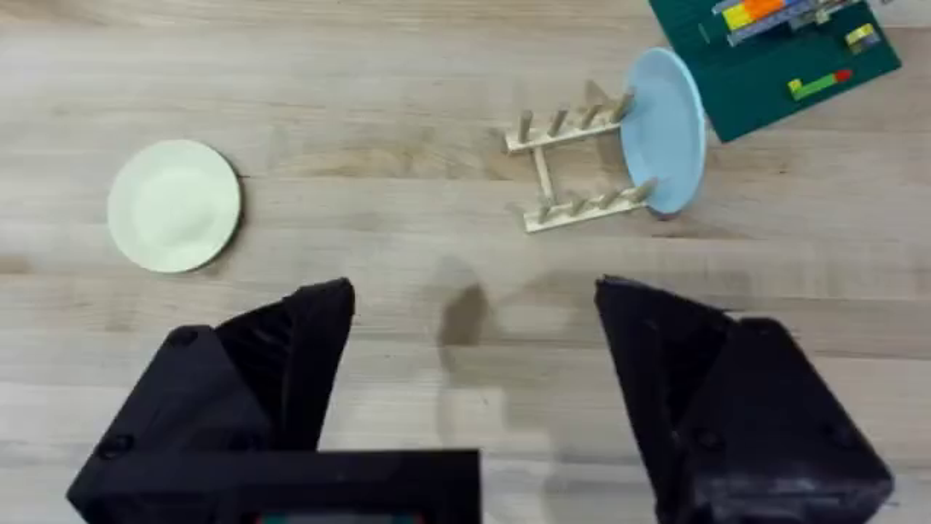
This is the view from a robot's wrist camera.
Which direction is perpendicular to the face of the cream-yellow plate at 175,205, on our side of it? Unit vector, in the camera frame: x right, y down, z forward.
x=-0.08, y=-0.09, z=-0.99
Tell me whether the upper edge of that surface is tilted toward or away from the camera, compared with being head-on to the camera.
away
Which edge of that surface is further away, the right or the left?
left
